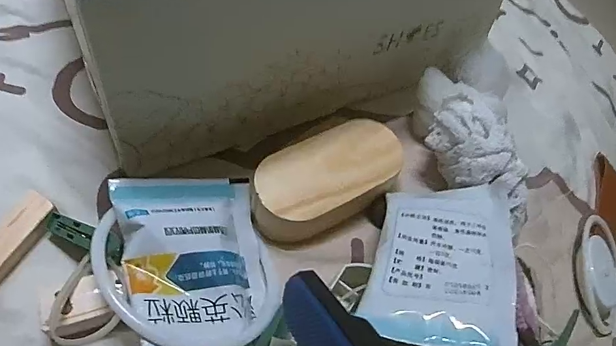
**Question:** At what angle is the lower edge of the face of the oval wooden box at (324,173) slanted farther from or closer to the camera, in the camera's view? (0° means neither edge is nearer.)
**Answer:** 34° closer to the camera.

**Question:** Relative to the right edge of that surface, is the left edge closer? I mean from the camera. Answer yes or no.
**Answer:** Yes.

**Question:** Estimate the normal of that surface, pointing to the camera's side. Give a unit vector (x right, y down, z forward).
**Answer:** [0.21, -0.54, -0.81]

